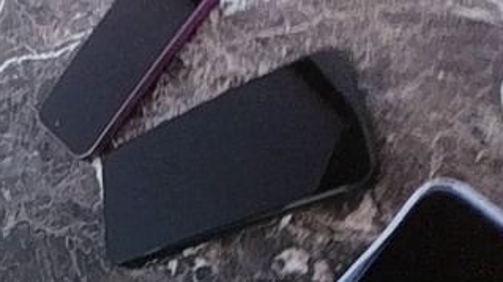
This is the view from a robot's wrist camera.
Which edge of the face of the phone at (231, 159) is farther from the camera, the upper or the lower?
The upper edge.

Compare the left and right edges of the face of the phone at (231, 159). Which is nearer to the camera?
The right edge.

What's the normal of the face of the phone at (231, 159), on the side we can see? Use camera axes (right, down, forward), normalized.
[-0.50, -0.39, -0.78]

